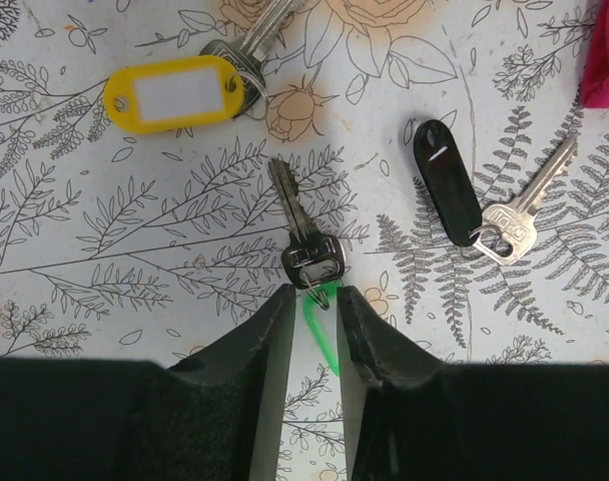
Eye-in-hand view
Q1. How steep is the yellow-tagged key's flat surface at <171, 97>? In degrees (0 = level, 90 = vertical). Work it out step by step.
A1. Normal (right, down, forward): (-0.06, 0.24, -0.97)
Up: (-0.02, 0.28, -0.96)
Result: 3°

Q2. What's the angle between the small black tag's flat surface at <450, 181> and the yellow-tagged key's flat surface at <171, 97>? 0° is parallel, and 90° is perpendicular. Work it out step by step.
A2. Normal (right, down, forward): (0.43, 0.01, -0.90)
Other normal: (-0.06, 0.24, -0.97)
Result: 32°

